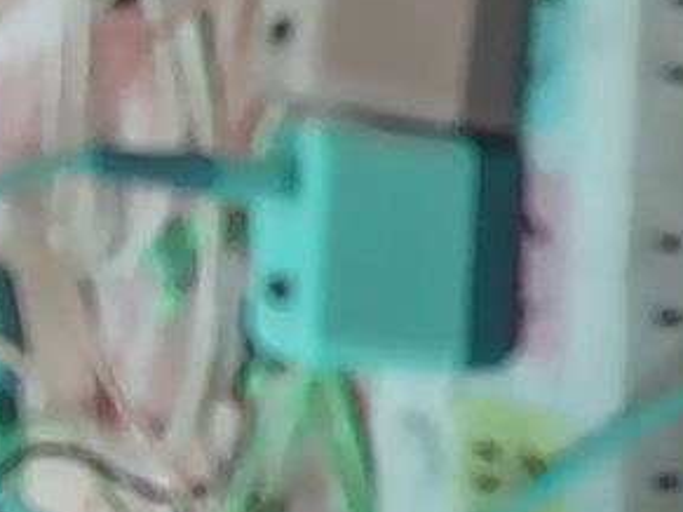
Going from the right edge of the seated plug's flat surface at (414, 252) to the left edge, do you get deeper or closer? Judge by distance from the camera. Closer
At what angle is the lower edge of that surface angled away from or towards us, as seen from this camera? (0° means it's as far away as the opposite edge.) 6° away
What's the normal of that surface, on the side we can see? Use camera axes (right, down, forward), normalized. (0.47, 0.09, -0.88)
